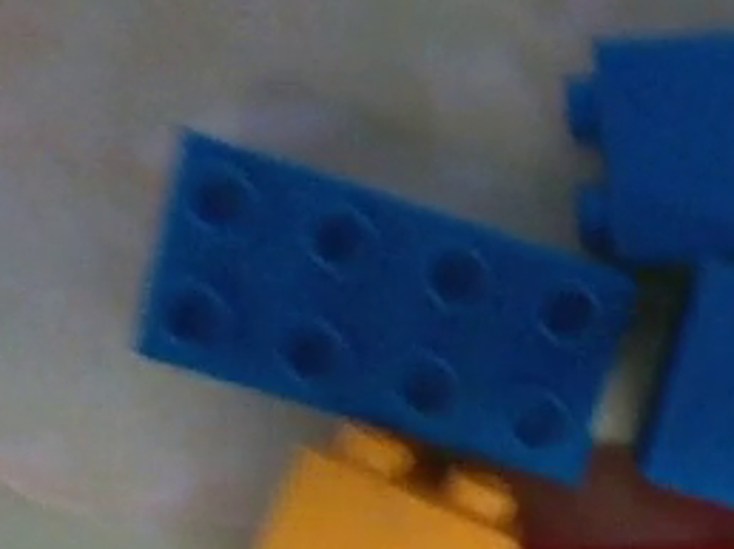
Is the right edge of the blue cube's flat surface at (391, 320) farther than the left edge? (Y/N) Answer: N
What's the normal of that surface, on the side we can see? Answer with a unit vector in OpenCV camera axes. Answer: (-0.17, -0.07, -0.98)
